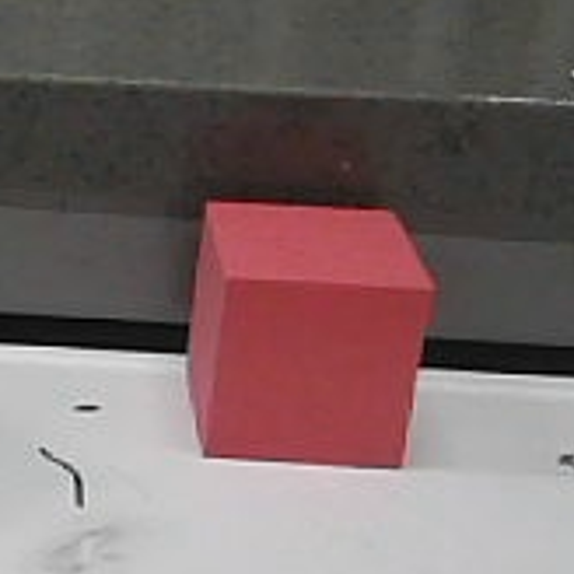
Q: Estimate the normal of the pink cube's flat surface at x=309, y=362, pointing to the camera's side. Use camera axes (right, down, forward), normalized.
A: [0.11, 0.40, -0.91]
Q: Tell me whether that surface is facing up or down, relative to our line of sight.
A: Down
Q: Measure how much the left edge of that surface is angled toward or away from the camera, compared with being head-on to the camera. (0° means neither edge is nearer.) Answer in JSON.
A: {"direction": "toward", "degrees": 8}
